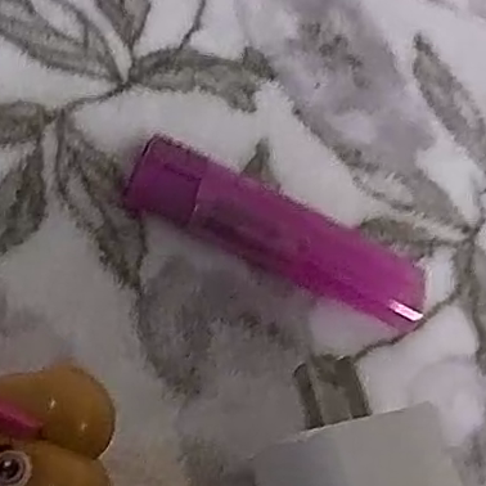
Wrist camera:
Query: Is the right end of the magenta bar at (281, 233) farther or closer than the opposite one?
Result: Farther
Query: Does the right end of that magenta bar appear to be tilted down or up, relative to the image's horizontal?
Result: Down
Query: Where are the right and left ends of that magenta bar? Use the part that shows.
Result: (425, 308) and (135, 164)
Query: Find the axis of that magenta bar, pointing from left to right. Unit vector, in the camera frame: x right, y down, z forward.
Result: x=0.87, y=0.41, z=0.29
